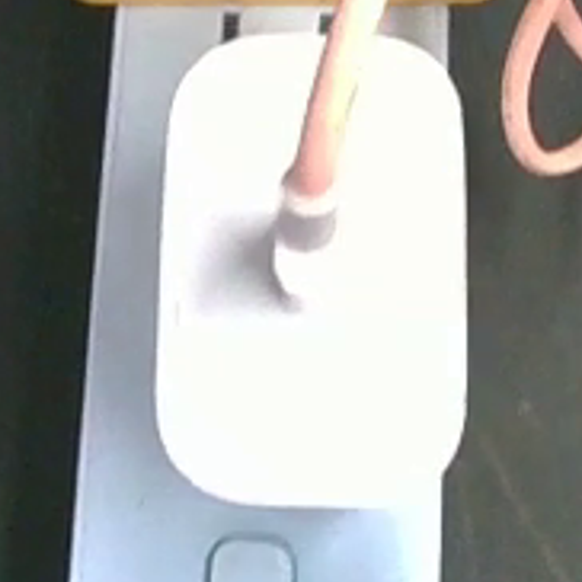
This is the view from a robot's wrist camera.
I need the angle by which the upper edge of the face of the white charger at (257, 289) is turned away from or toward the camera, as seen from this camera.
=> 8° away.
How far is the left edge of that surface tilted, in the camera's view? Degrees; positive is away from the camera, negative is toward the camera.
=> 10
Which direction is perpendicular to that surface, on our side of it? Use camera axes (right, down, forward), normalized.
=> x=-0.15, y=-0.13, z=-0.98
